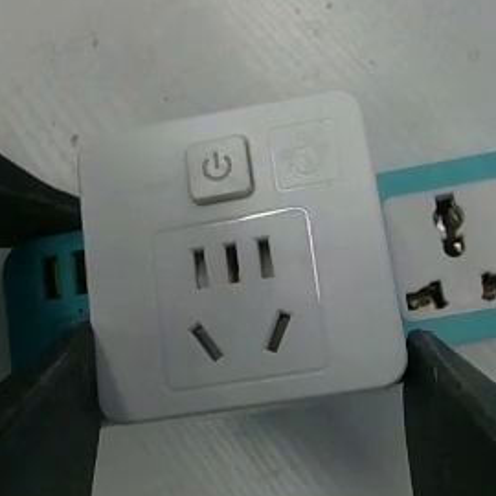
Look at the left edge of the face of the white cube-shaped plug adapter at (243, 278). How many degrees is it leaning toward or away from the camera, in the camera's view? away from the camera by 9 degrees
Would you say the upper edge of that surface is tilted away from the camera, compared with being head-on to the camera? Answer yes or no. yes
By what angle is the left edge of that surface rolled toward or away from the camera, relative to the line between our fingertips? away from the camera by 7 degrees
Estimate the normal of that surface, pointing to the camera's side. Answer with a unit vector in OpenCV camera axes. [-0.14, -0.22, -0.96]
